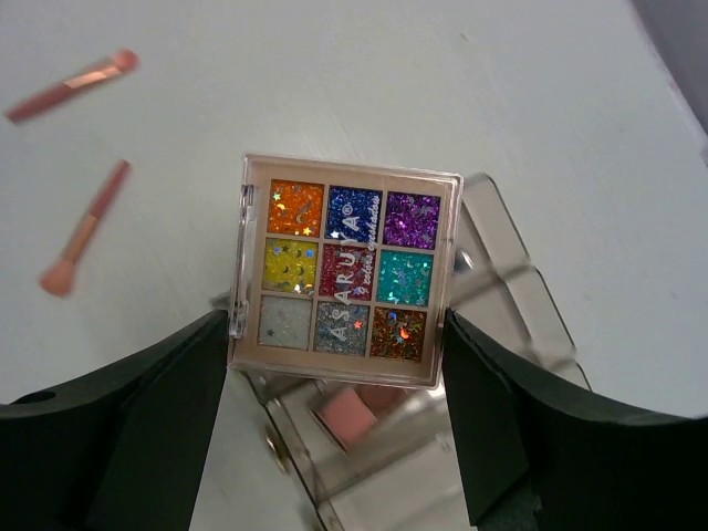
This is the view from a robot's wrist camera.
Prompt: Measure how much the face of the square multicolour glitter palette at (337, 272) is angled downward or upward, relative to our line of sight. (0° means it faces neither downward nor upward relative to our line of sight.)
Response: 5 deg downward

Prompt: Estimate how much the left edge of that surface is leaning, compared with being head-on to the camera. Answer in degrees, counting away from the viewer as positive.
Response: -3

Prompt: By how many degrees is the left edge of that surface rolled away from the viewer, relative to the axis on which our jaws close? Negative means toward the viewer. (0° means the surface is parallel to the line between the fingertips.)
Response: -5

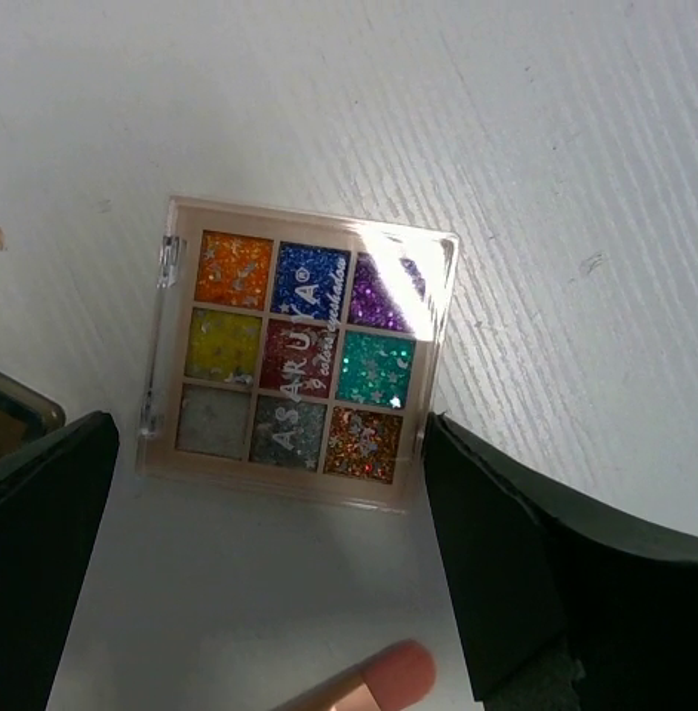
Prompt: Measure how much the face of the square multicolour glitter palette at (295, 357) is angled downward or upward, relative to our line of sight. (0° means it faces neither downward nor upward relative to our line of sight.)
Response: 5 deg downward

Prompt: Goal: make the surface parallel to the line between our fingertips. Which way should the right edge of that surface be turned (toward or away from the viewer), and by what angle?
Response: Turn it 3 deg away from the viewer

